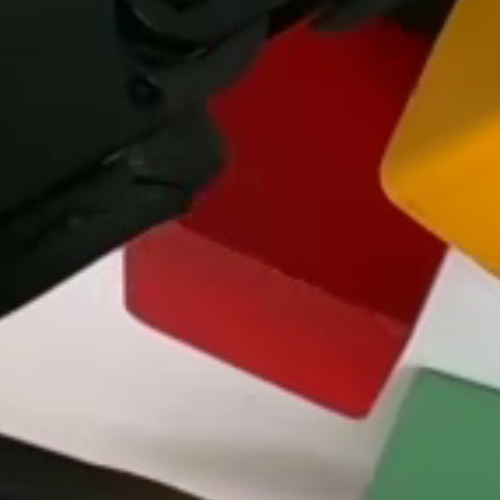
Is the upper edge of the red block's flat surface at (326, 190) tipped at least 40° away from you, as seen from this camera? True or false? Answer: false
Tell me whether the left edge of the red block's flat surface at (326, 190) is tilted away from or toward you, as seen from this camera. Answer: toward
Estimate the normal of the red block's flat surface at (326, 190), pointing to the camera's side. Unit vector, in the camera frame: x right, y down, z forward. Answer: x=0.13, y=-0.34, z=-0.93
